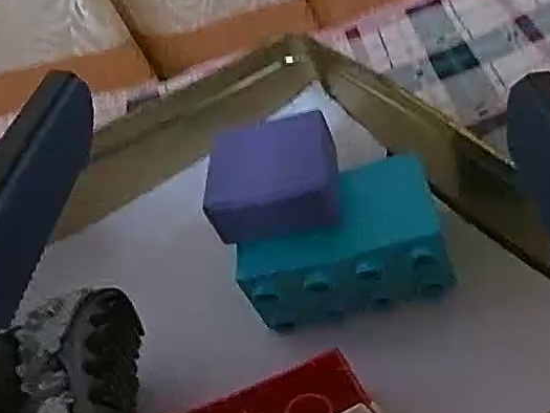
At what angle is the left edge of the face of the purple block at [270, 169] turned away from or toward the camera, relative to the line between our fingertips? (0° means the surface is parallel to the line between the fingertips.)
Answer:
17° away
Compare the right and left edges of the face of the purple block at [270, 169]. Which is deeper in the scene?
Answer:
left
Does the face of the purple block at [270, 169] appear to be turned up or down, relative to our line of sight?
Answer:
up
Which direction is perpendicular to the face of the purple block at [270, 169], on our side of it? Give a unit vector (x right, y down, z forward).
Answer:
x=-0.31, y=-0.63, z=-0.71
